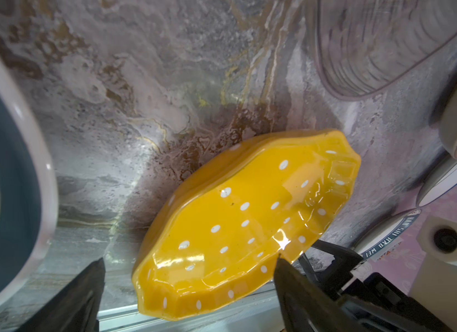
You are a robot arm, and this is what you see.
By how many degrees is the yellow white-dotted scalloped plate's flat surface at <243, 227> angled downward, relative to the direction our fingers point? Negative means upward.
10
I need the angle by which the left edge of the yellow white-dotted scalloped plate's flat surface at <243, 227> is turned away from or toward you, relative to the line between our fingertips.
20 deg toward me
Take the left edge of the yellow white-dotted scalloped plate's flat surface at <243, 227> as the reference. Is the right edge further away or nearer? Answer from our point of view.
Further away
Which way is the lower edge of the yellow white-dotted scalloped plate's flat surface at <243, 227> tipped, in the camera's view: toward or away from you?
Away from me
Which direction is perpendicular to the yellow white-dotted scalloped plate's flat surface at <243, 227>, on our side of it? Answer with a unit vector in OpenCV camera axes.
(0.50, 0.57, -0.66)
